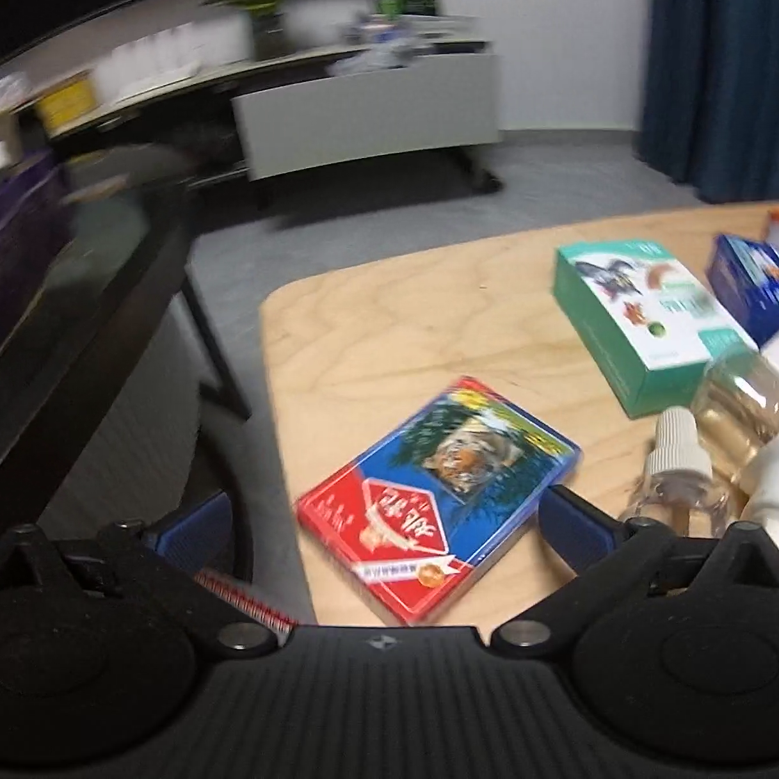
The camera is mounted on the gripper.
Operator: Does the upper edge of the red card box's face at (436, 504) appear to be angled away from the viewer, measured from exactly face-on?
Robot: Yep.
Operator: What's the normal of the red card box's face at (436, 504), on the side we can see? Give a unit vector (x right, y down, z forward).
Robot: x=-0.08, y=-0.69, z=-0.72
